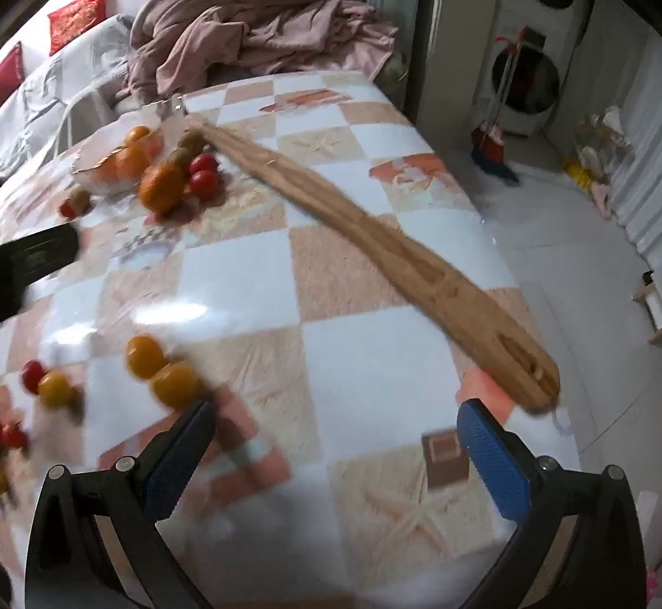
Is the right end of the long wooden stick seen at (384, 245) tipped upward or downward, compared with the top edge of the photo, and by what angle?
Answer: 38° down
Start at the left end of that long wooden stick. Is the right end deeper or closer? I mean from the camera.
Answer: closer
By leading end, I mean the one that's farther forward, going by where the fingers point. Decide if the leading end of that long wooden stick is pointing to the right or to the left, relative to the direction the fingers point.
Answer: left
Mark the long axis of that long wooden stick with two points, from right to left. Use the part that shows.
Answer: (556, 404) and (187, 120)
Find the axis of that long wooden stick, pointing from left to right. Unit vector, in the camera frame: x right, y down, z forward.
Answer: x=0.67, y=0.64, z=-0.38
